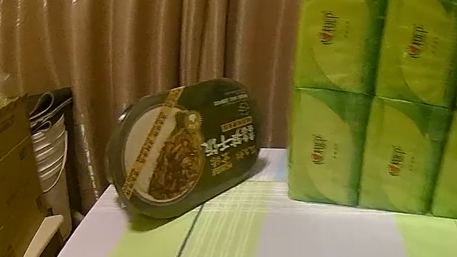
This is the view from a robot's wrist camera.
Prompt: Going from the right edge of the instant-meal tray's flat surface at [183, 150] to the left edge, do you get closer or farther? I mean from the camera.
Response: Closer.

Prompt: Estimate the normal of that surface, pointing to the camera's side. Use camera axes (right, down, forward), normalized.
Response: [0.66, -0.06, -0.75]

